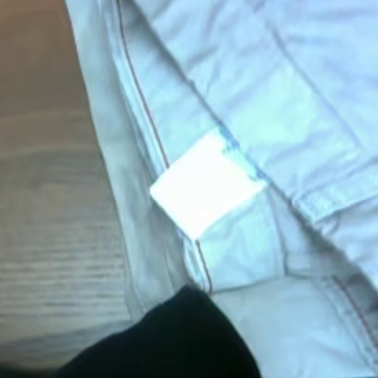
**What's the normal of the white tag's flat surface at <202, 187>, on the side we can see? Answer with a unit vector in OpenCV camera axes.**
x=-0.18, y=-0.38, z=-0.91

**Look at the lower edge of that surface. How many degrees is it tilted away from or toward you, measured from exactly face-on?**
23° toward

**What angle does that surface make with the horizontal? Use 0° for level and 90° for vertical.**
15°

